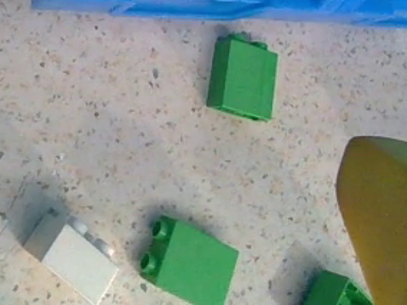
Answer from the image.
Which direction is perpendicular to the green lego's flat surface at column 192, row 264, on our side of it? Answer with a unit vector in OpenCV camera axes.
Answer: x=0.52, y=0.01, z=-0.86
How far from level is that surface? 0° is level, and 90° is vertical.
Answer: 1°
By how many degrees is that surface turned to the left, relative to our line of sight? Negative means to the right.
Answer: -30
